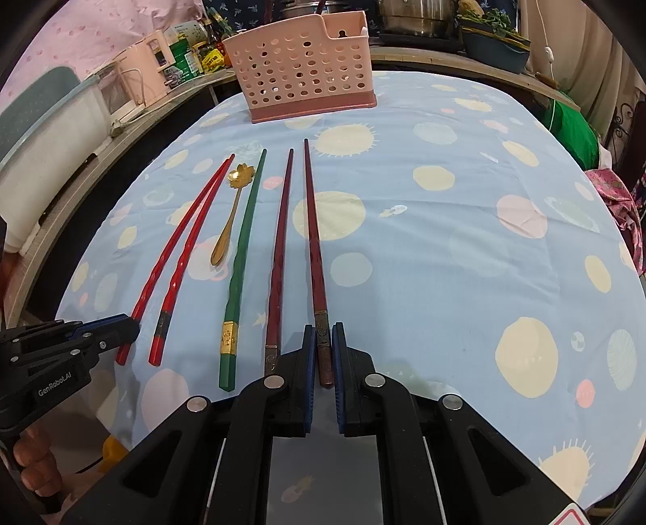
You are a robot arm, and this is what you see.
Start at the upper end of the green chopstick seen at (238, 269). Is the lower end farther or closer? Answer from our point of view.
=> closer
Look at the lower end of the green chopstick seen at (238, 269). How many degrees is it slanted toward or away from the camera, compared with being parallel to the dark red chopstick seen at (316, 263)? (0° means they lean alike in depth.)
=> 0 degrees
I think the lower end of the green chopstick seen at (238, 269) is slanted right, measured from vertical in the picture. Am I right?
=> no
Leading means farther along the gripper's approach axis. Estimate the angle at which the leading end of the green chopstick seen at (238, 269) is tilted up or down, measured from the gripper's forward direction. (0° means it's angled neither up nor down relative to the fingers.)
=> 40 degrees up
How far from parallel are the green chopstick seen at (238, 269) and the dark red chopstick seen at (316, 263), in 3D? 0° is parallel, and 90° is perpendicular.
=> 2 degrees
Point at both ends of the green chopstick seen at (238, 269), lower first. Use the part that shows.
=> (225, 391) and (265, 149)
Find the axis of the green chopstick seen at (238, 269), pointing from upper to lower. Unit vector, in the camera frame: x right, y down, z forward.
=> [0.05, 0.80, -0.60]
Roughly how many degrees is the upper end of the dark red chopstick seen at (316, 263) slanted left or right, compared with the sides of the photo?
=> 5 degrees left
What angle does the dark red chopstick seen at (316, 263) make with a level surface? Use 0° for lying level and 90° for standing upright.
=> 1 degree
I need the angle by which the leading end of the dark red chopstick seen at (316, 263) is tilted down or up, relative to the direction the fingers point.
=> 41 degrees up
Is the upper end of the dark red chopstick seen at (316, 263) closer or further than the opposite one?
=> further
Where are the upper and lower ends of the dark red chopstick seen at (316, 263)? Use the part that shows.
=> (306, 139) and (327, 388)
